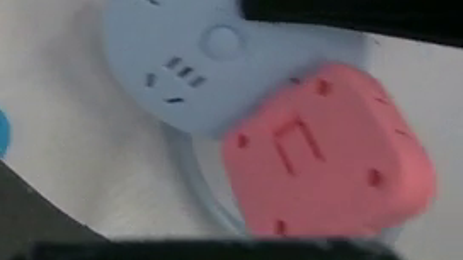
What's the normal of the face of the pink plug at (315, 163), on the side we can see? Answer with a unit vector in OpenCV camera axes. x=-0.64, y=-0.14, z=-0.75
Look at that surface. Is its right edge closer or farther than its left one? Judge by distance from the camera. closer
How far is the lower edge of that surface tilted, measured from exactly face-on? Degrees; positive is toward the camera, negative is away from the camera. 8
